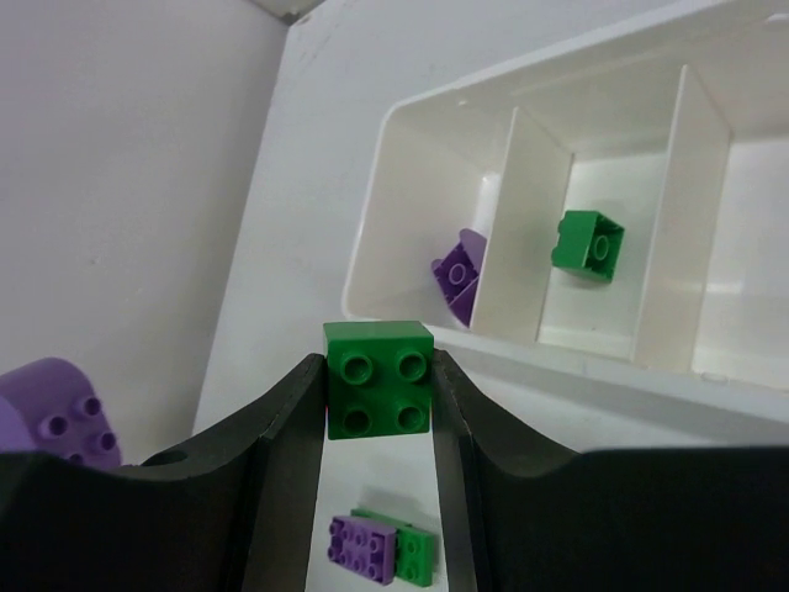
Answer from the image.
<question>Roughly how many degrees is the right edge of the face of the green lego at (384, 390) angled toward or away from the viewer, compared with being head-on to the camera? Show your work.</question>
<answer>Normal (right, down, forward): [0.15, 0.17, -0.97]
Result: away by 8 degrees</answer>
